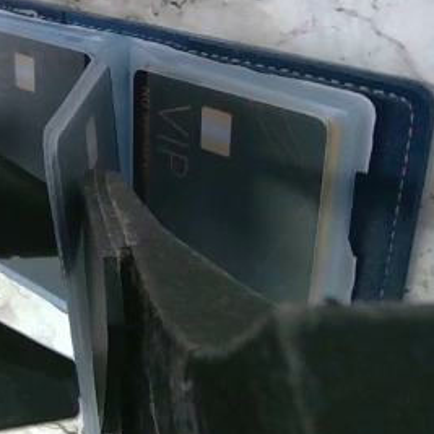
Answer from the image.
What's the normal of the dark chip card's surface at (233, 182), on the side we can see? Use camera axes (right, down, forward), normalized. x=-0.56, y=0.35, z=-0.75
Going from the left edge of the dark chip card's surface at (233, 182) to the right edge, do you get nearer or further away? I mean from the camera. nearer
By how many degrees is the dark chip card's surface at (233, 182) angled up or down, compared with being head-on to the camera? down by 22°
